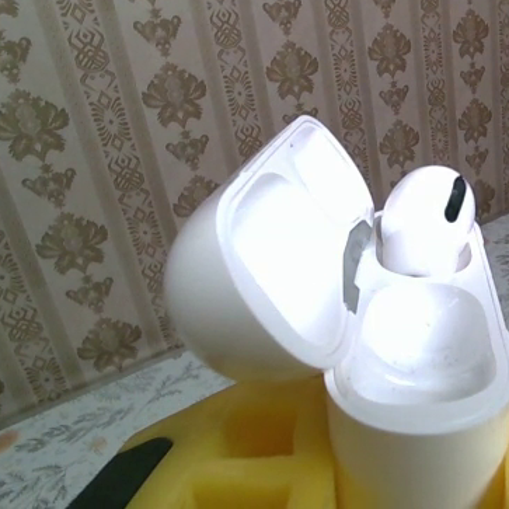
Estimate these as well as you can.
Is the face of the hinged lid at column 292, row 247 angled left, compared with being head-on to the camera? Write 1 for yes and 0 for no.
0

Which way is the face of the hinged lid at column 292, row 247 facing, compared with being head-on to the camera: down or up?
Up

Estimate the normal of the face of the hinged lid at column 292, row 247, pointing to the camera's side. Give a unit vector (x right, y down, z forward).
(0.73, -0.49, -0.47)

